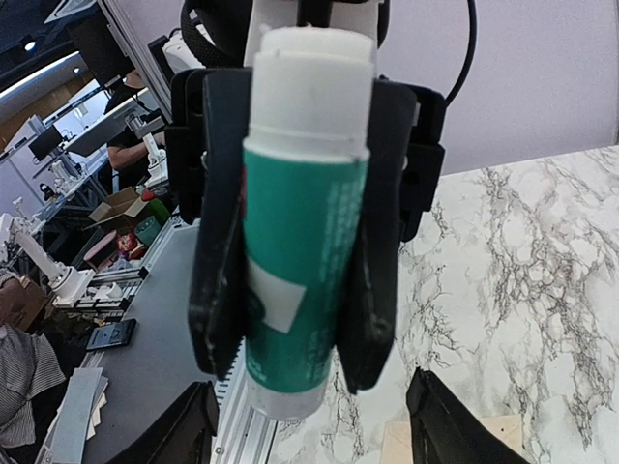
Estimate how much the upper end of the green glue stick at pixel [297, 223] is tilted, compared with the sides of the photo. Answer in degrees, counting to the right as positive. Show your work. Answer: Ends: upper [309, 27]; lower [286, 420]
Result: 3
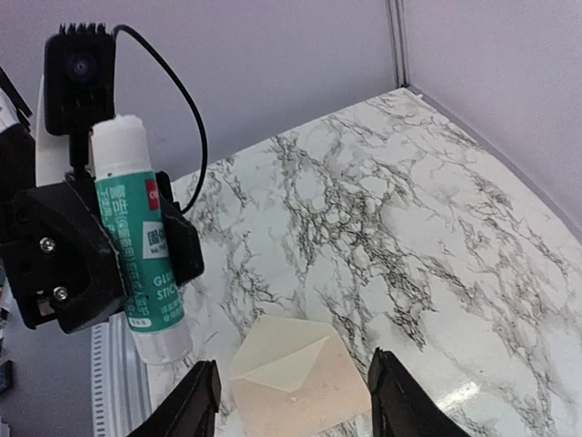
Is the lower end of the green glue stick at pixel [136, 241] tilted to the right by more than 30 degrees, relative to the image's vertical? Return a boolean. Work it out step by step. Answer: Ends: lower [173, 361]; upper [114, 116]
Result: false
